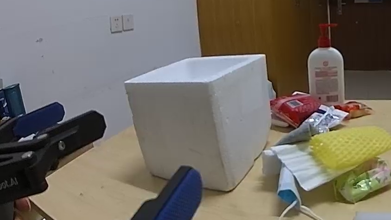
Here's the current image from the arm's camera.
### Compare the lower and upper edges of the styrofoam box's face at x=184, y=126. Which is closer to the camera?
Upper.

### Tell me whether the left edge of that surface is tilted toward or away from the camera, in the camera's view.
Away.

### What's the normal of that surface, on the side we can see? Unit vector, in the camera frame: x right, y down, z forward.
[-0.49, 0.34, -0.80]

